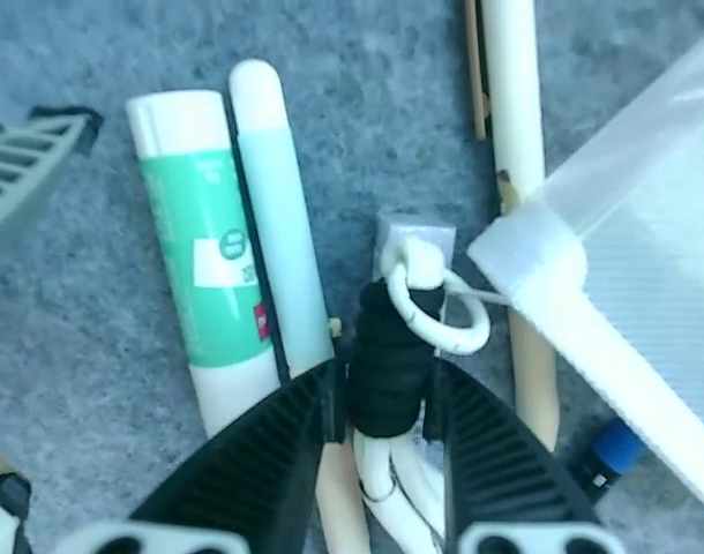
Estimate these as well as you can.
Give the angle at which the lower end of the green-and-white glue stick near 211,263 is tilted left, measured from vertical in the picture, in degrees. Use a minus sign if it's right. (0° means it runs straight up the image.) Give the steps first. Ends: lower 248,424; upper 169,91
Result: -13
